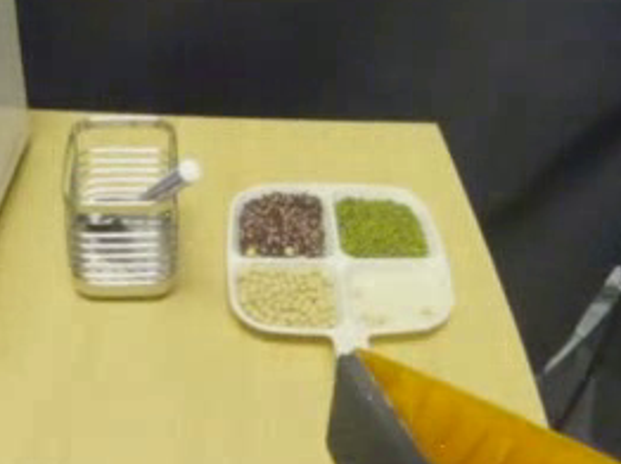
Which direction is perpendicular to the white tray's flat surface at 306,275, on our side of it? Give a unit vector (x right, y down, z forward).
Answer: x=0.12, y=-0.69, z=-0.72
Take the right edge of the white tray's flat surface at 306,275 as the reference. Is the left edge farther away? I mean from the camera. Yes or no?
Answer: No
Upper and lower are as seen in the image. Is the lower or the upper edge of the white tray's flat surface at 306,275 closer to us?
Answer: Lower
